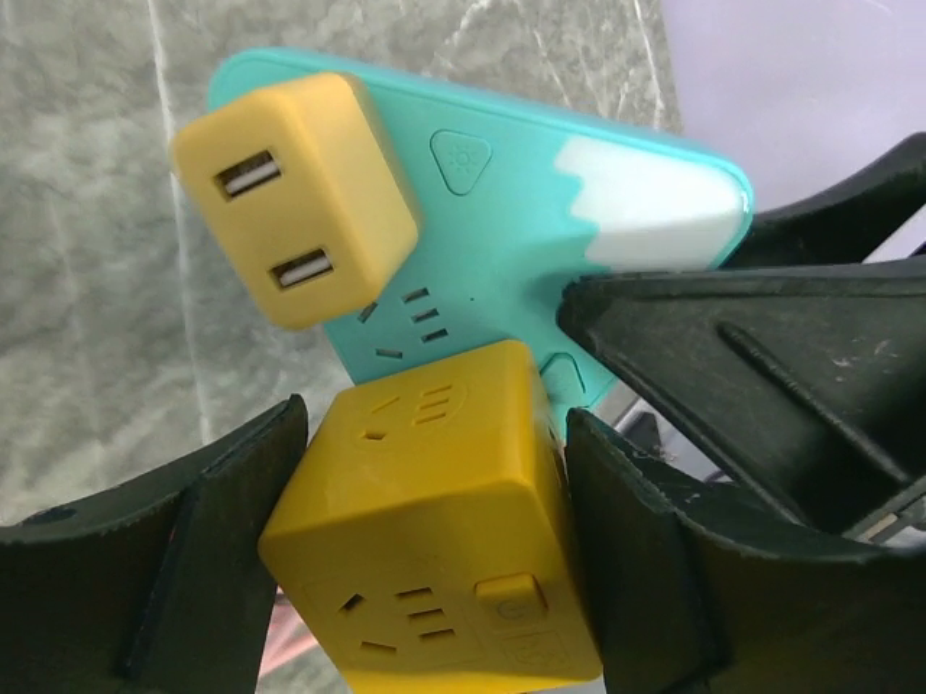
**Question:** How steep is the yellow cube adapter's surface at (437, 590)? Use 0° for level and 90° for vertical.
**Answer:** 50°

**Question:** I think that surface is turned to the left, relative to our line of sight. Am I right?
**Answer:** yep

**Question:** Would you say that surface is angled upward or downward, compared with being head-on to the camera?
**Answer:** down

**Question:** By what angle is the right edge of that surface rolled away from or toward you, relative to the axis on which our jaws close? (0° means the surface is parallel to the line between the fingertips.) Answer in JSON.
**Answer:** {"direction": "toward", "degrees": 4}

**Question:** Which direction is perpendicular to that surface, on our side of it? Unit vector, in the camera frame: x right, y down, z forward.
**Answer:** [-0.08, 0.41, -0.91]

